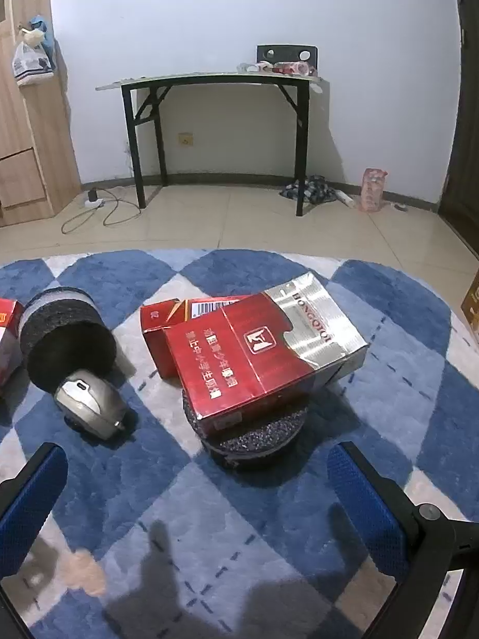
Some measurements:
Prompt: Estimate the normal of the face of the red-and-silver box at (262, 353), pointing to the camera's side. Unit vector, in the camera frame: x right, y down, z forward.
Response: [-0.08, -0.61, -0.79]

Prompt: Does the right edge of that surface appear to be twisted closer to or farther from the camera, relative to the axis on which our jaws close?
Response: Closer

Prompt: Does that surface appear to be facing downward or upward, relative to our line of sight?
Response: Up

